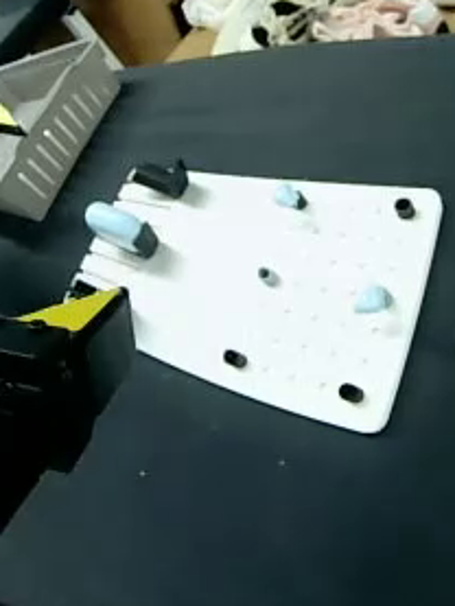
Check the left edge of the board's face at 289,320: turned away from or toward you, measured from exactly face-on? away
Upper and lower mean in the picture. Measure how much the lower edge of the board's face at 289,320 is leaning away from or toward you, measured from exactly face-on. 20° toward
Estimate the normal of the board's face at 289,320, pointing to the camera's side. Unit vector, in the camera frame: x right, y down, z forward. [-0.51, -0.35, -0.79]
